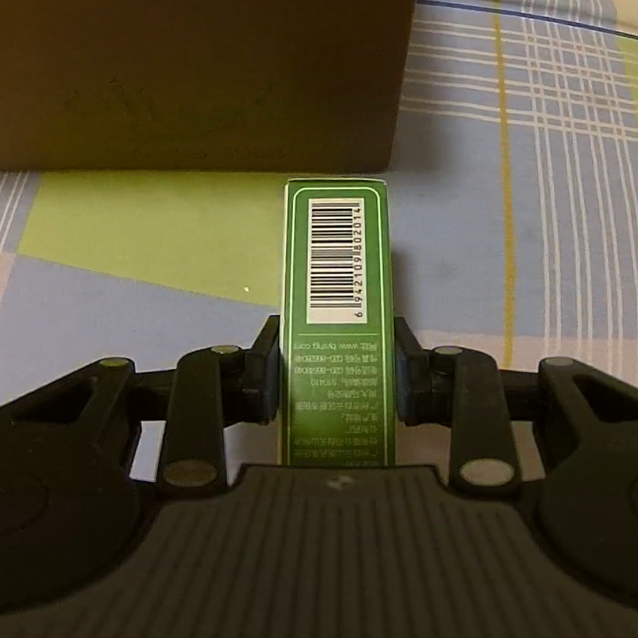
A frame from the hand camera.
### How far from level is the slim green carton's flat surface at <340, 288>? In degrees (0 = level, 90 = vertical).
3 degrees.

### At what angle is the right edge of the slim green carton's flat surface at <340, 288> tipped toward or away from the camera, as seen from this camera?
0 degrees.

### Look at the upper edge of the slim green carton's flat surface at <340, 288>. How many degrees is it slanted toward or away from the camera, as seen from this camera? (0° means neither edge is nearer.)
17 degrees away from the camera.

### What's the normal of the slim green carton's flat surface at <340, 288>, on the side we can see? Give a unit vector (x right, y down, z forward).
[-0.04, -0.23, -0.97]

